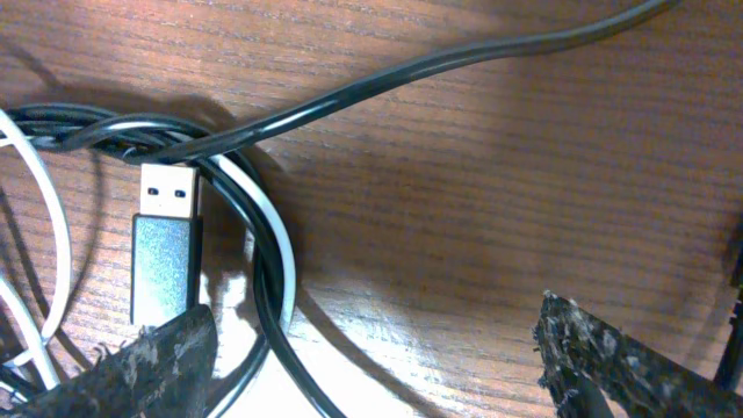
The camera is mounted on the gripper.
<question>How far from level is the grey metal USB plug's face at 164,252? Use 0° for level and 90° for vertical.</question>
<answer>2 degrees</answer>
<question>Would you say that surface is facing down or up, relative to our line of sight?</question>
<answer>down</answer>
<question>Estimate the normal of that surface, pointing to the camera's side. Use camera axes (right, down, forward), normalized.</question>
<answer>x=0.00, y=0.08, z=-1.00</answer>
